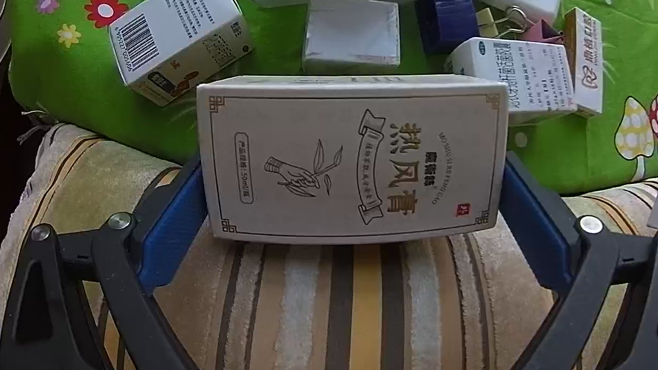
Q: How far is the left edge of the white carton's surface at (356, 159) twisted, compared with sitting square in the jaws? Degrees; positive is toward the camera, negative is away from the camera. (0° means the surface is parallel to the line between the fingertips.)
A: 3
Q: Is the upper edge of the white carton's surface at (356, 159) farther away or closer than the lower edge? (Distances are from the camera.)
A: closer
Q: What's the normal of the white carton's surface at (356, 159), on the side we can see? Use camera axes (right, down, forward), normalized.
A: (-0.01, 0.35, -0.94)
